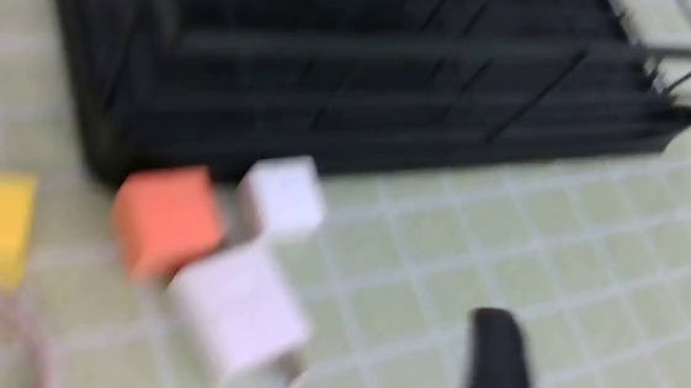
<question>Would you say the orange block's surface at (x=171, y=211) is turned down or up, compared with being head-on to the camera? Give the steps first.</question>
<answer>Normal (right, down, forward): (0.40, -0.40, -0.82)
Result: up</answer>
